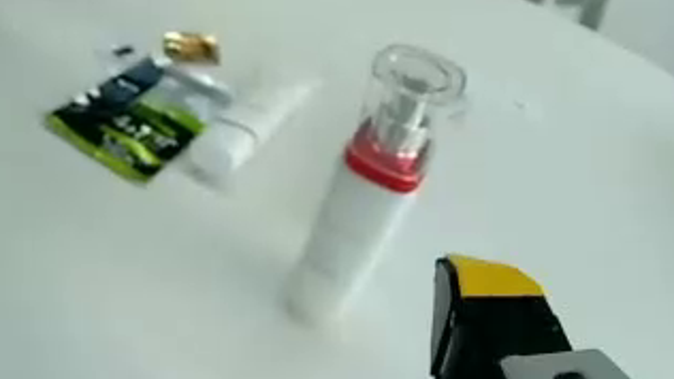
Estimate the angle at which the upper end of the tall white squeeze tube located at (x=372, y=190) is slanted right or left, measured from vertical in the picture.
right by 24°

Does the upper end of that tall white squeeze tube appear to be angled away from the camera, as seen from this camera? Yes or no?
no

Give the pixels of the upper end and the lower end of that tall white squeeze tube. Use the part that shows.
(x=423, y=51) and (x=304, y=321)

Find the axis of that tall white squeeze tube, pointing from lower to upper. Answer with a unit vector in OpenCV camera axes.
[0.29, -0.76, -0.58]

